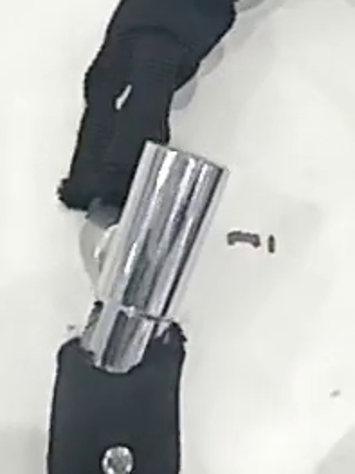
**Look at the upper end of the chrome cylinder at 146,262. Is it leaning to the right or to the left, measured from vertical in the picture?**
To the right.

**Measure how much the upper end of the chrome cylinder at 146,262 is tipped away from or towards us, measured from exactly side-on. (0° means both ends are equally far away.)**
Towards us by 7°.

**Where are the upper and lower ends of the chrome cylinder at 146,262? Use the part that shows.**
192,153 and 101,369

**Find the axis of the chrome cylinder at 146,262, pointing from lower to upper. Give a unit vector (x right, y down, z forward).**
x=0.39, y=-0.92, z=-0.07

